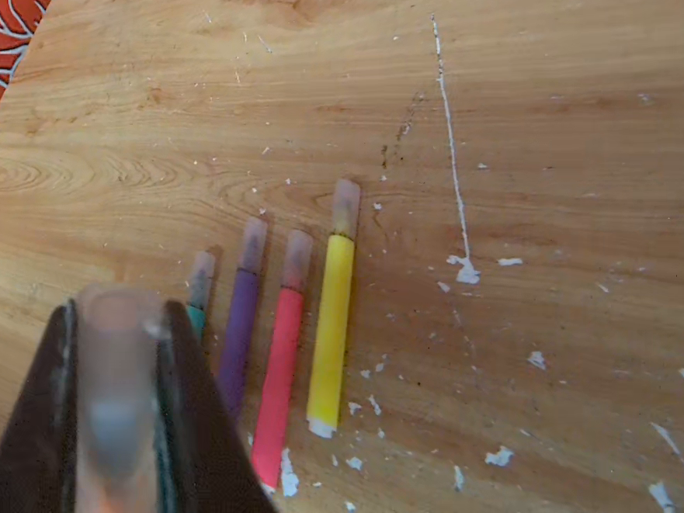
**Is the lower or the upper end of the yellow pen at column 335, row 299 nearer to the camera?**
Lower.

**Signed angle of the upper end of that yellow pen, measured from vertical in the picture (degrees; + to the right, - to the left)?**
6

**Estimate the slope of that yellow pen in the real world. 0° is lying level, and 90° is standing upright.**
1°.

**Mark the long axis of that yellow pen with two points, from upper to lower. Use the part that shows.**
column 348, row 180 and column 320, row 436

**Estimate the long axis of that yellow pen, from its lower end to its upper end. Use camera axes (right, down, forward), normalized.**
x=0.17, y=-0.94, z=0.29

